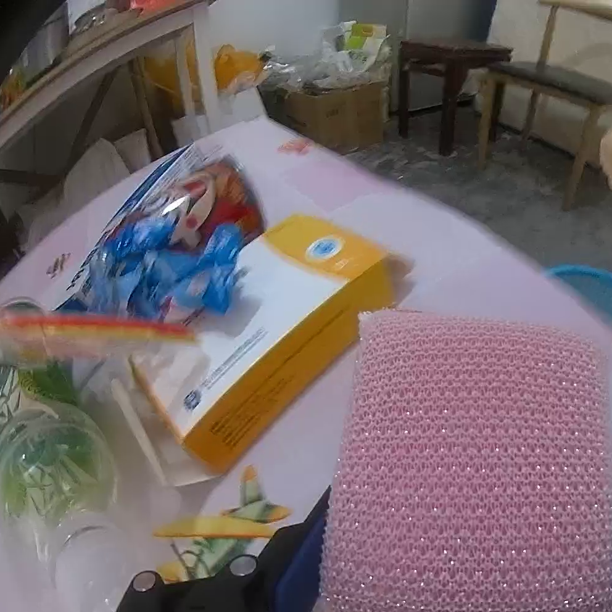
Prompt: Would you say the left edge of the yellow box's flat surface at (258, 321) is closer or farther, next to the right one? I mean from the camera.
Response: farther

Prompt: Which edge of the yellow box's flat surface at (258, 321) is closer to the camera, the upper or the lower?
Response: the lower edge

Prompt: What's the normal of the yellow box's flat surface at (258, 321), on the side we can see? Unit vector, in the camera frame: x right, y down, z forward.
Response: x=-0.23, y=-0.68, z=-0.70

